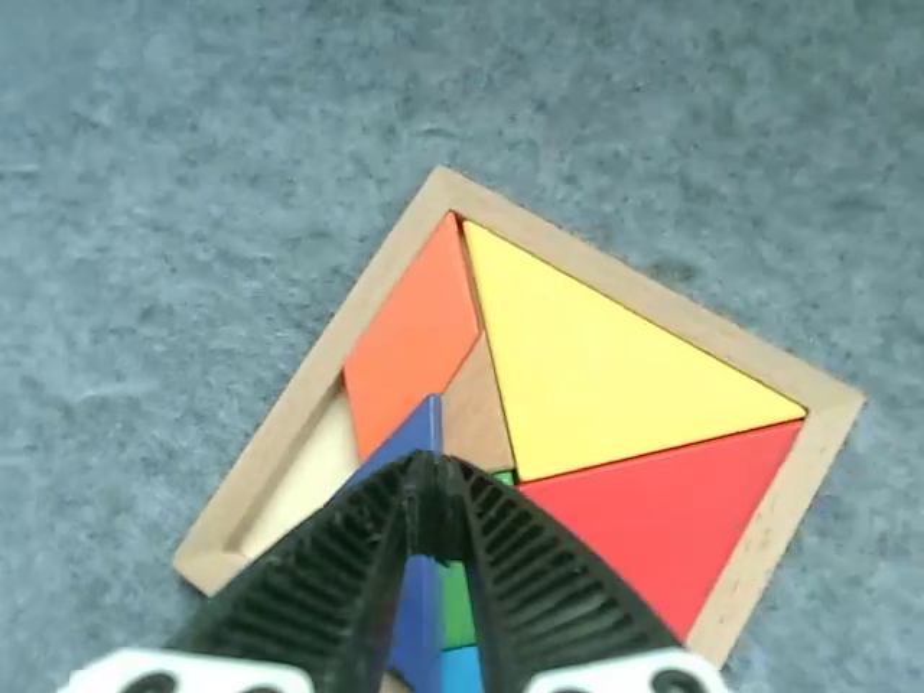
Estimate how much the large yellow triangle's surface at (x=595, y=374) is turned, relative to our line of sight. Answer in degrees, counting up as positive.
11

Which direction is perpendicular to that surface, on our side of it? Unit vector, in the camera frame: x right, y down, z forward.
(-0.11, -0.24, -0.97)

